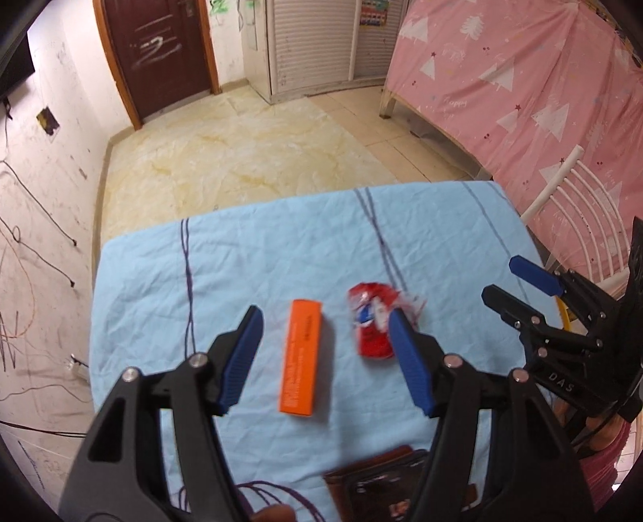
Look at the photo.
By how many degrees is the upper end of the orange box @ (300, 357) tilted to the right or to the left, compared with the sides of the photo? Right by 6°
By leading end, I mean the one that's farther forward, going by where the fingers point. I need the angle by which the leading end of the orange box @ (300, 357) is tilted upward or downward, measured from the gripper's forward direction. Up by 45°
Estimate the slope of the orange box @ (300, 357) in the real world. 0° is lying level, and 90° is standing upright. 1°
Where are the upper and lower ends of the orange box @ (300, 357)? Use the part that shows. (306, 299) and (295, 415)
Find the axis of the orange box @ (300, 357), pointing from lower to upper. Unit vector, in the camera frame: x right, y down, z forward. x=0.08, y=-0.88, z=0.47
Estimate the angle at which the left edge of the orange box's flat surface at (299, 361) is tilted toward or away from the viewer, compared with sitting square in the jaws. Toward by 2°
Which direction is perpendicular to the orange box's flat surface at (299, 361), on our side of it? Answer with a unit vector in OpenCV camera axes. x=0.03, y=-0.47, z=-0.88
